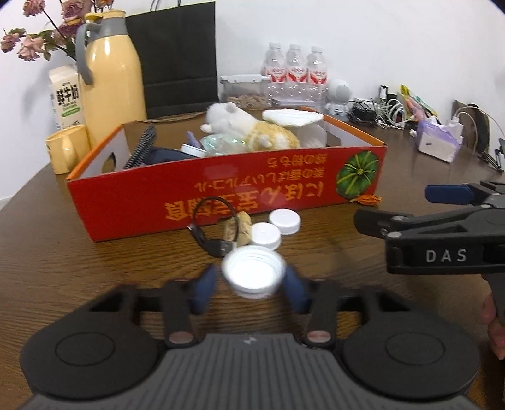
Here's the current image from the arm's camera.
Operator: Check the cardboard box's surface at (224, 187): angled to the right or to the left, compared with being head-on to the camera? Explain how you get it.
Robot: Normal (right, down, forward): [0.27, 0.57, -0.78]
Result: to the right
